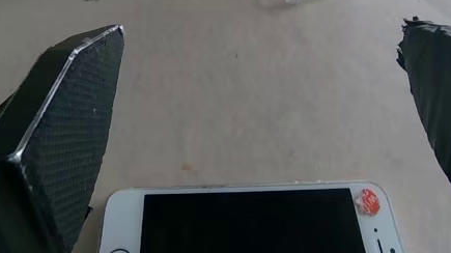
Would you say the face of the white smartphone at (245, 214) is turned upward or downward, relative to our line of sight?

up

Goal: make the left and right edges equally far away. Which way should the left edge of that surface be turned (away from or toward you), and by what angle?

turn it away from me by 4 deg

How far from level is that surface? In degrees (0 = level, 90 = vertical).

2 deg

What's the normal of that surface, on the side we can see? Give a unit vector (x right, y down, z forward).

[0.03, -0.46, -0.89]

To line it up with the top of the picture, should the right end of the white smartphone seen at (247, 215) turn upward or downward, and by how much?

turn it down by 1 deg

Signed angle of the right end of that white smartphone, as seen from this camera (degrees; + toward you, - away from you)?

-5

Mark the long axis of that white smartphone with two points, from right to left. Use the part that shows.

(396, 213) and (103, 216)

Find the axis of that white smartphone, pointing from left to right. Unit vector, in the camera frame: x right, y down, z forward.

[1.00, 0.00, 0.04]

